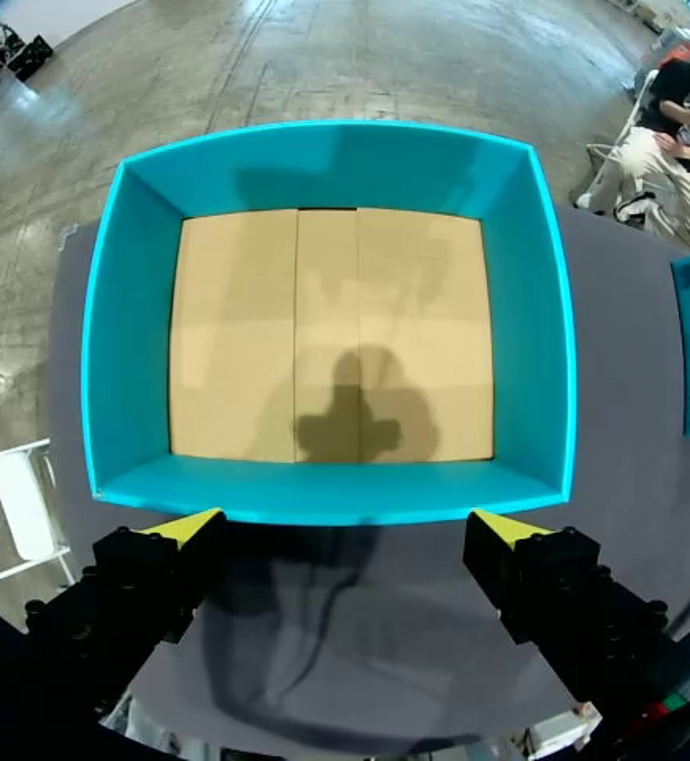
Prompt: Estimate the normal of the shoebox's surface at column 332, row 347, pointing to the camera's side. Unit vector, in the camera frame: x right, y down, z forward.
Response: [0.00, -0.01, -1.00]

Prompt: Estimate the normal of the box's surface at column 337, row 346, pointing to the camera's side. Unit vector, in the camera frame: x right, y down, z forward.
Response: [0.00, -0.01, -1.00]

